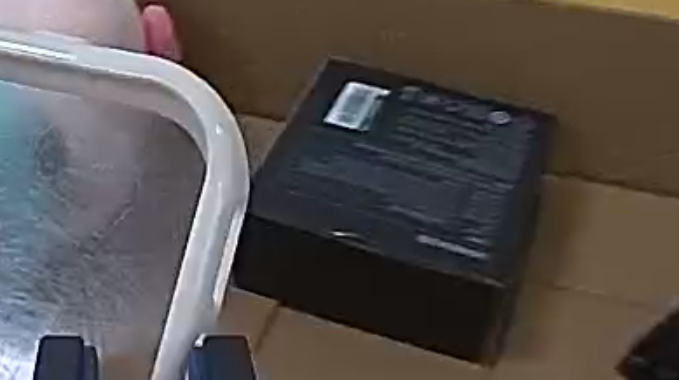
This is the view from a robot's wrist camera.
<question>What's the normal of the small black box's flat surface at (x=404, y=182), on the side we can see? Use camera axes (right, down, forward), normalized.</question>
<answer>[0.04, -0.72, -0.69]</answer>
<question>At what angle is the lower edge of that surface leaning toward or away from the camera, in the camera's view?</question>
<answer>47 deg toward</answer>
